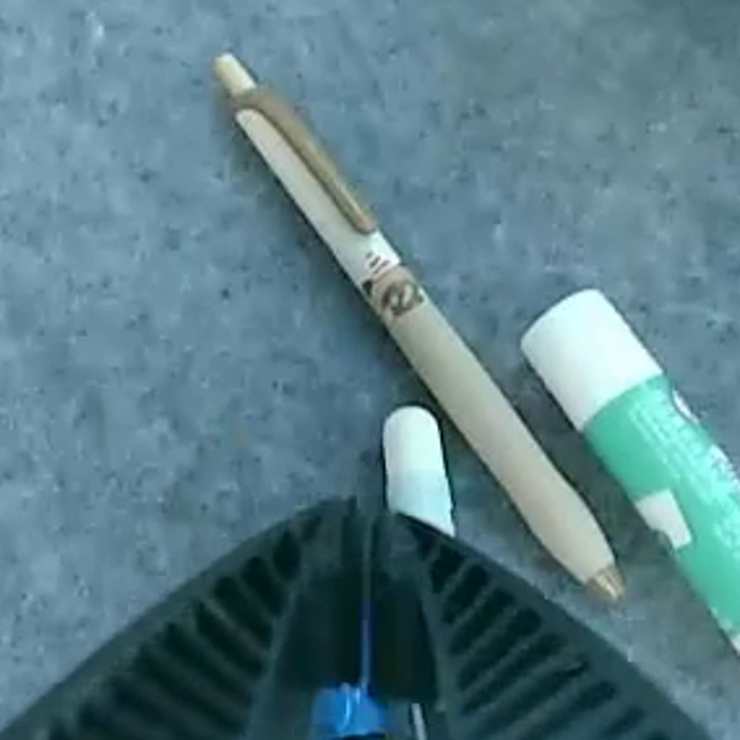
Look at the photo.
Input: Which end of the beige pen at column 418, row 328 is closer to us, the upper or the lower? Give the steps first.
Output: Ends: upper column 218, row 57; lower column 618, row 598
Axis, lower to upper (right, down, forward): x=-0.56, y=-0.78, z=0.27
Result: The lower end.
